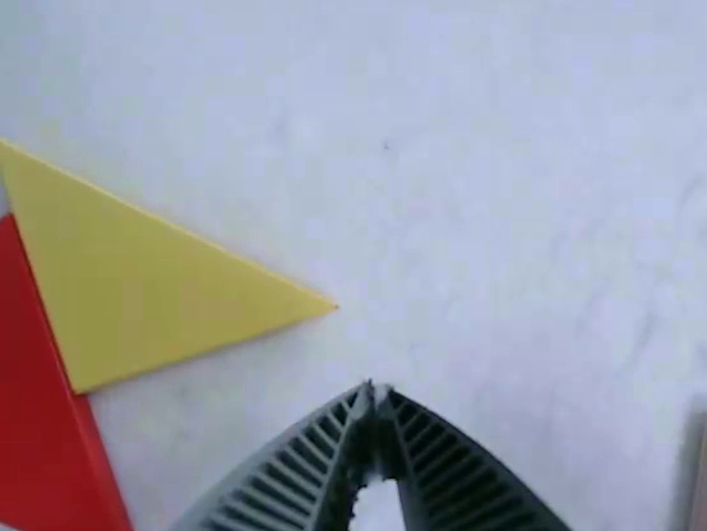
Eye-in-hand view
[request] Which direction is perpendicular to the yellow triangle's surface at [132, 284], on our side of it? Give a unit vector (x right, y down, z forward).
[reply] (0.02, -0.02, -1.00)
